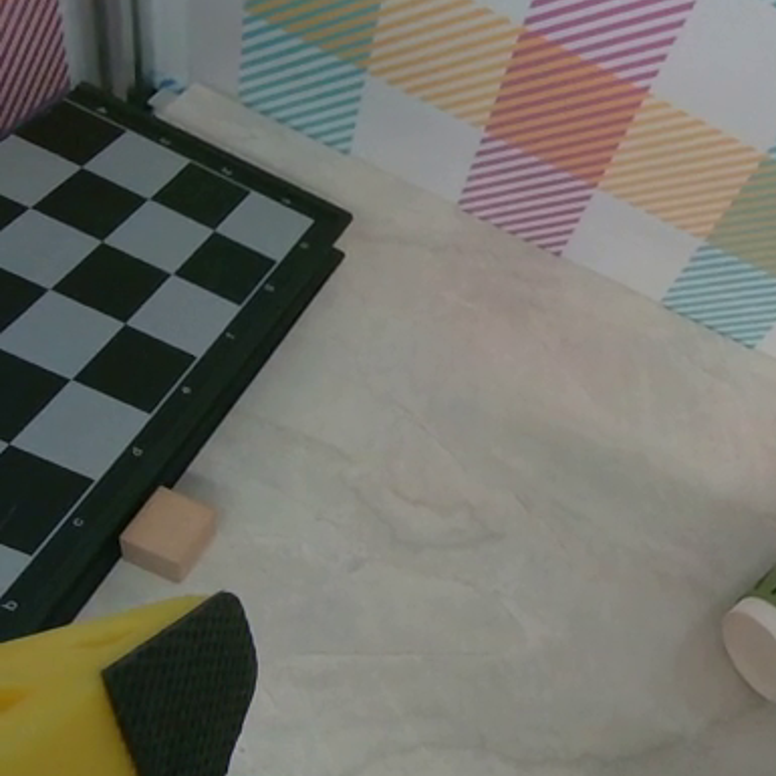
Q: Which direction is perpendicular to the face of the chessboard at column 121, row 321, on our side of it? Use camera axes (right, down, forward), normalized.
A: x=0.17, y=-0.51, z=-0.84
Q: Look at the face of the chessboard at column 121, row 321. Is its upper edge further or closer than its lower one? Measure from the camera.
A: Further.
